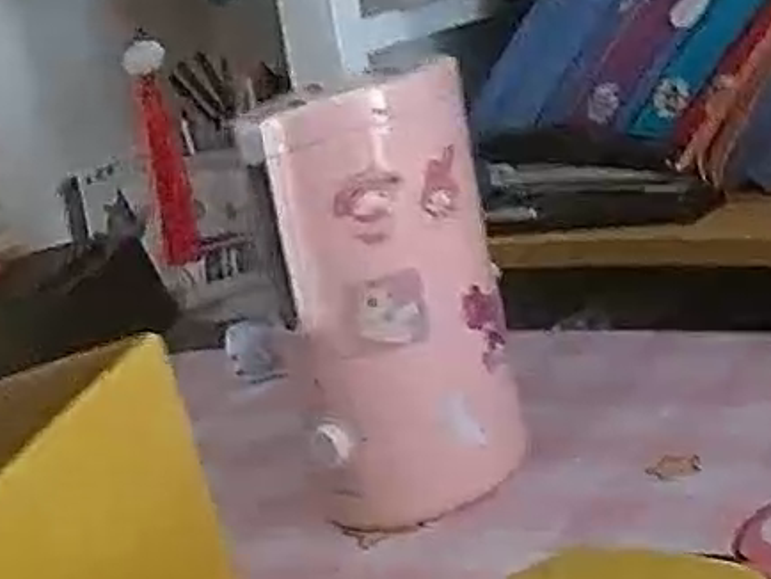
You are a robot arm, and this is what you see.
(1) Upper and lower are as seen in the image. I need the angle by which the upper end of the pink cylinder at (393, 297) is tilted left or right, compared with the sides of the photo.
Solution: Left by 14°.
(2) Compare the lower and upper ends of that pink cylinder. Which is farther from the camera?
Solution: Lower.
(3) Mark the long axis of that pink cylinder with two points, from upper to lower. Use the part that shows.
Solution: (345, 79) and (452, 515)
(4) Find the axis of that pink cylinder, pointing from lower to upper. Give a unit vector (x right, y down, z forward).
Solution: [-0.27, -0.93, -0.24]
